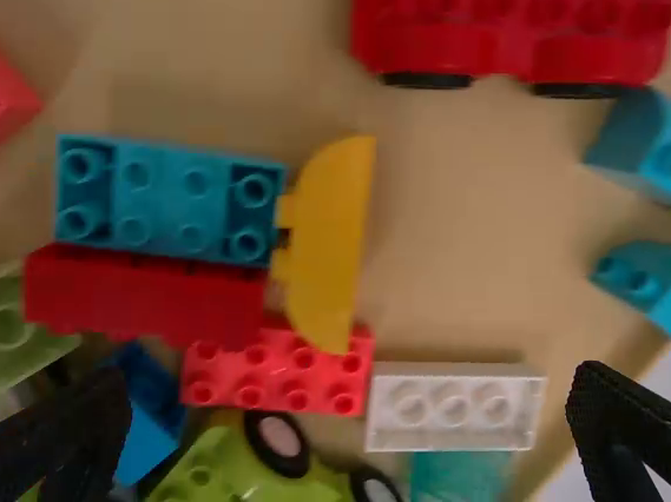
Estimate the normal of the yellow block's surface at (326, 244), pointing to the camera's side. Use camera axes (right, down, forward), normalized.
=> x=0.00, y=0.27, z=-0.96
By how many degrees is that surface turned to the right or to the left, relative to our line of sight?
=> 1 degree to the left
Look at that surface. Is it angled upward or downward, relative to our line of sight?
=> Downward
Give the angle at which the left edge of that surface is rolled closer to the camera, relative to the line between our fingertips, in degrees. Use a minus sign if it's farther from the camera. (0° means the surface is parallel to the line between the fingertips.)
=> 2
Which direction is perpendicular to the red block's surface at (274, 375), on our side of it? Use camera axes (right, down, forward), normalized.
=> x=0.08, y=0.23, z=-0.97
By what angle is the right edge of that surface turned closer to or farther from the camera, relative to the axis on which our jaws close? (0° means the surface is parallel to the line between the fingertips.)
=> 6 degrees farther from the camera
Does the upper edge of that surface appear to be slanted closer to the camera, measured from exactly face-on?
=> Yep
